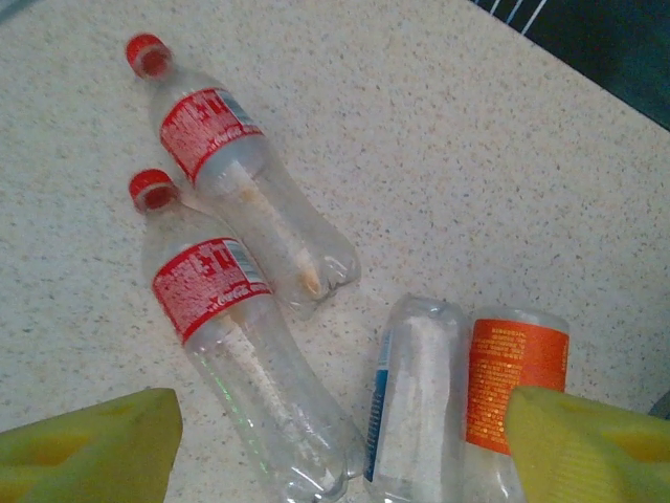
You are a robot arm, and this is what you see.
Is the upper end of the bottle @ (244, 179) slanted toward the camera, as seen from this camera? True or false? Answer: false
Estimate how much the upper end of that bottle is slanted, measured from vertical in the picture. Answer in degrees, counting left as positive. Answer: 37
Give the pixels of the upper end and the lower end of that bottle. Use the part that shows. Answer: (137, 34) and (333, 298)
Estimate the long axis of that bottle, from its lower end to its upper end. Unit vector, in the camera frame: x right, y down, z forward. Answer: x=-0.60, y=-0.78, z=0.17
